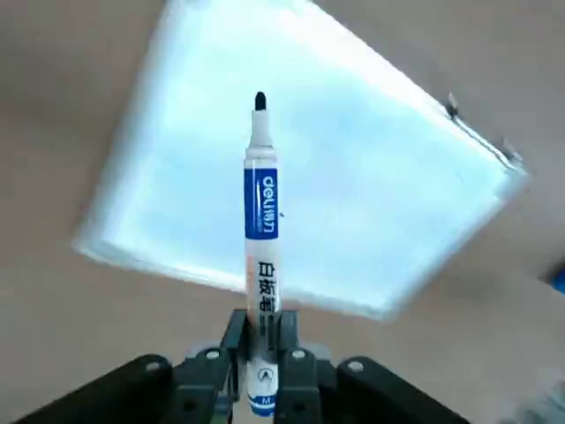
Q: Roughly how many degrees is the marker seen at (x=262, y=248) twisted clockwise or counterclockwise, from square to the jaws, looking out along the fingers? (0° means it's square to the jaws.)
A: 0 deg
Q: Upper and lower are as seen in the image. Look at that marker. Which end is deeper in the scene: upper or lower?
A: the lower end
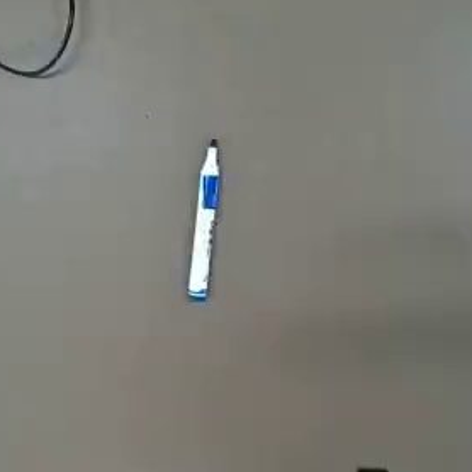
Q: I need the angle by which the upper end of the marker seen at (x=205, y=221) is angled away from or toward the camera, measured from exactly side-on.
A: 1 deg toward the camera
